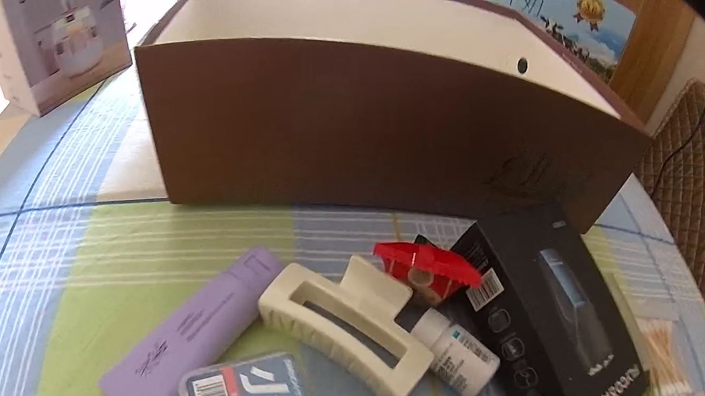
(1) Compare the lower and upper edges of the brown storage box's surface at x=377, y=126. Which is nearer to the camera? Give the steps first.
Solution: Normal (right, down, forward): (0.10, 0.70, -0.70)
Result: the upper edge
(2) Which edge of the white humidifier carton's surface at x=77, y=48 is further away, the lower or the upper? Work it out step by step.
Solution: Normal (right, down, forward): (0.83, 0.48, -0.28)
Result: the lower edge
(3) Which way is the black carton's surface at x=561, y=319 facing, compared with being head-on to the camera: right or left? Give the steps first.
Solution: Normal (right, down, forward): (0.21, -0.63, -0.75)
Result: right
